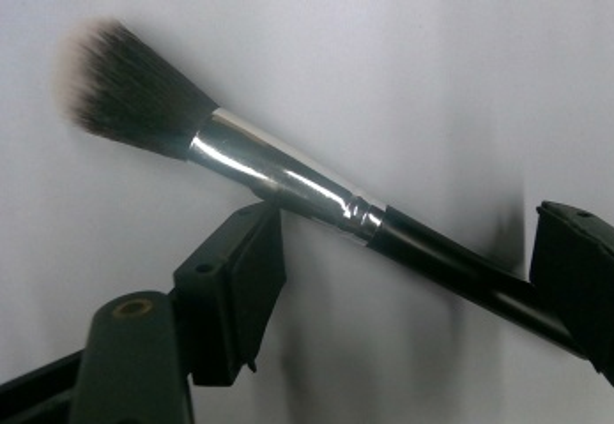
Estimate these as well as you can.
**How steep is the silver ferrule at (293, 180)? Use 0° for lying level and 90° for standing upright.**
3 degrees

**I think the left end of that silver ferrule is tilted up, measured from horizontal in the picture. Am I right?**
yes

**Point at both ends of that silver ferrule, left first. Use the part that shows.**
(199, 127) and (377, 227)

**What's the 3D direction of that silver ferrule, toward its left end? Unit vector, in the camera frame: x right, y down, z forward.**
[-0.87, -0.49, 0.05]

